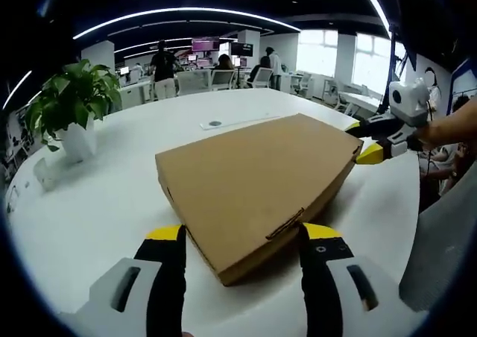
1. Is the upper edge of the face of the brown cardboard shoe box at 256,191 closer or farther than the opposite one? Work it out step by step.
Normal (right, down, forward): (0.03, -0.77, -0.64)
Result: farther
